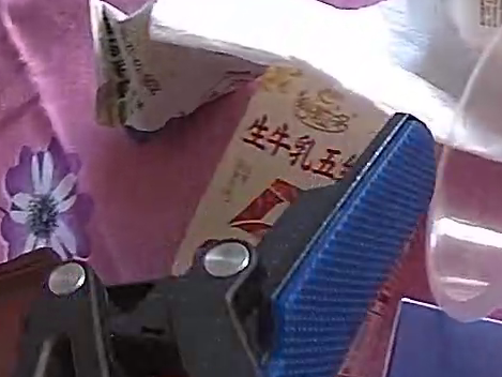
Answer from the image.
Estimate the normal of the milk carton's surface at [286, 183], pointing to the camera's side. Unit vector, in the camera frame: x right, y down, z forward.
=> x=-0.49, y=-0.31, z=-0.81
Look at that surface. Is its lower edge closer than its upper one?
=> Yep
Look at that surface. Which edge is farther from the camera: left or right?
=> Left
